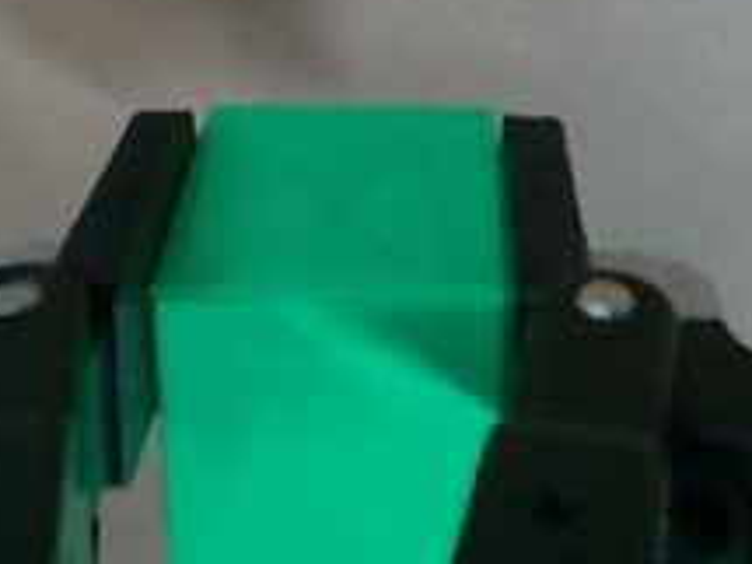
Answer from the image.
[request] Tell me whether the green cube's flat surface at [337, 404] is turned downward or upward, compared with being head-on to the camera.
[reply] Down
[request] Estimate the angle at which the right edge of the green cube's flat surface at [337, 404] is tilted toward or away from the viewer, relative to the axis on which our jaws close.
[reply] 0 deg
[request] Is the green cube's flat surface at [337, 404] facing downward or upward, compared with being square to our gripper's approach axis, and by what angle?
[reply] 11 deg down
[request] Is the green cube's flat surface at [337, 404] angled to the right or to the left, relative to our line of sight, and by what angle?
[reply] 4 deg left
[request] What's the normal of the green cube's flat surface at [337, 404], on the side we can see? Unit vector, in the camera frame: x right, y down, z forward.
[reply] [-0.03, 0.61, -0.79]
